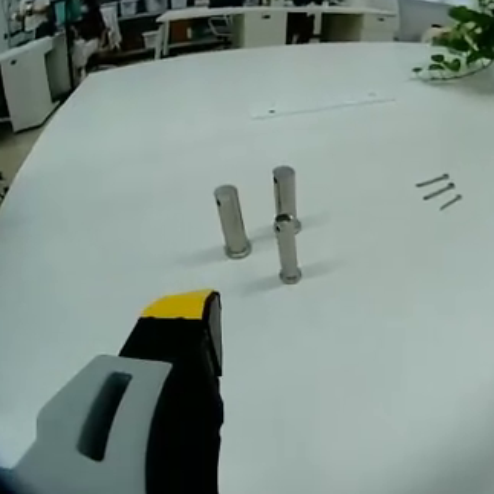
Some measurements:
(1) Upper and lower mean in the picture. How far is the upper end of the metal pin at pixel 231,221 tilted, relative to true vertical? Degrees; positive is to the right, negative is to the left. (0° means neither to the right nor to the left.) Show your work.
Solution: Ends: upper 224,185; lower 240,258
Axis, lower to upper (right, down, forward): (-0.15, -0.72, -0.68)
Up: (-0.13, -0.70, -0.70)
Result: -1
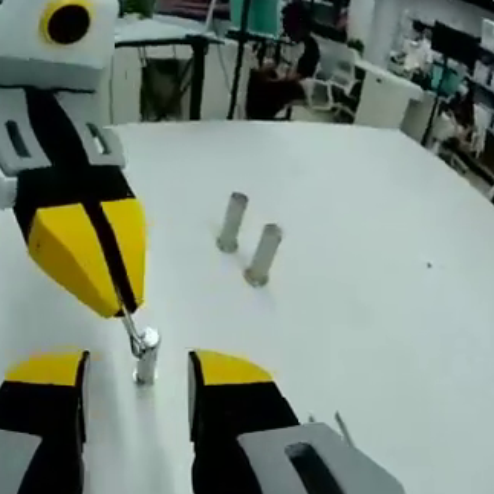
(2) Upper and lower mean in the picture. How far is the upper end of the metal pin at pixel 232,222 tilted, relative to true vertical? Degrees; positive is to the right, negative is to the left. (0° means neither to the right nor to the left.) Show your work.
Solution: Ends: upper 240,193; lower 223,251
Axis, lower to upper (right, down, forward): (0.28, -0.76, -0.59)
Up: (0.24, -0.73, -0.64)
Result: 2
